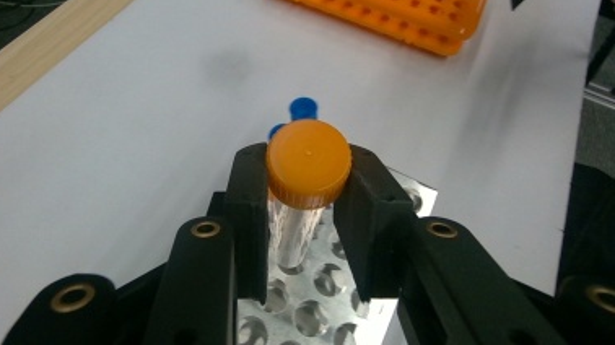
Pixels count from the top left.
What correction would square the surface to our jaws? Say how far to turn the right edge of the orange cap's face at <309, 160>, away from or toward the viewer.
Turn it toward the viewer by 1 degree.
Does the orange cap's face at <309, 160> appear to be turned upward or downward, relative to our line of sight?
Up.
